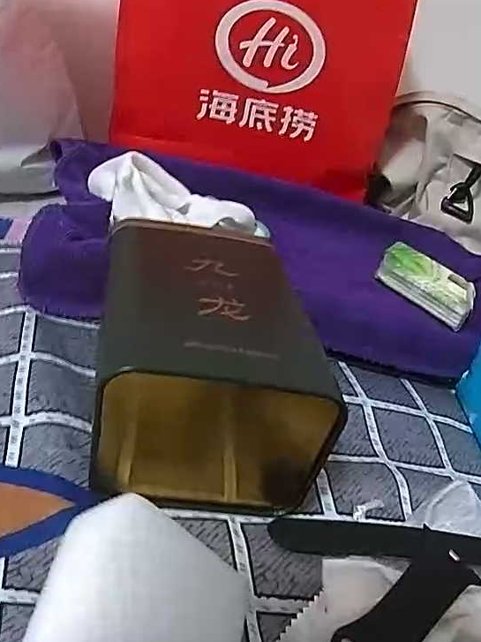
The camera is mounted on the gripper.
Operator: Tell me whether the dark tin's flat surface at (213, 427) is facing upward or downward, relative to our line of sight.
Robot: down
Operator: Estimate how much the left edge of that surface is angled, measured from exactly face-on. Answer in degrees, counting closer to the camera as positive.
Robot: 6
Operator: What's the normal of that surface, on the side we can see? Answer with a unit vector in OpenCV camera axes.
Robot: [0.13, 0.55, -0.82]
